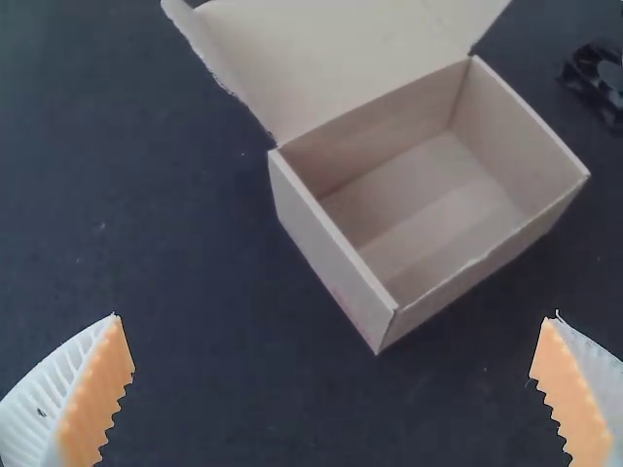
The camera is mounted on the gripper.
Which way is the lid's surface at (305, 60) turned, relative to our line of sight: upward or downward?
up
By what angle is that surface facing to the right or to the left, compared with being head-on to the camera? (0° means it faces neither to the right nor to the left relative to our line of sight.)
right by 10°
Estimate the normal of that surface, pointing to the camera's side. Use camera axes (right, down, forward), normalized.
x=0.16, y=-0.24, z=-0.96
